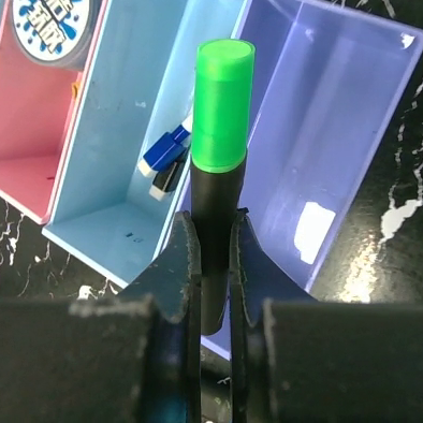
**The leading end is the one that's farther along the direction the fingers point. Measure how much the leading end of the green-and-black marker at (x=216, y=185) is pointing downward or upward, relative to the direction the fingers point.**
upward by 71 degrees

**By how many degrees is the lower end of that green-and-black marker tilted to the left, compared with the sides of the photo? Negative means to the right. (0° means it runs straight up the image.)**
1

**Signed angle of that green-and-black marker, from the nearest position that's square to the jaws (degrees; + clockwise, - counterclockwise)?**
2

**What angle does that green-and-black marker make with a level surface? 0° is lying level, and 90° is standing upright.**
21 degrees

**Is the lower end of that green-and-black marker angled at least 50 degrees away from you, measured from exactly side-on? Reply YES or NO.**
NO

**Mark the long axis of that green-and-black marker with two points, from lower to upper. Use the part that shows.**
(x=212, y=334) and (x=219, y=39)

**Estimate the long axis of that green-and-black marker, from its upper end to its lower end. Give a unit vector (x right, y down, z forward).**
[-0.01, 0.80, 0.60]

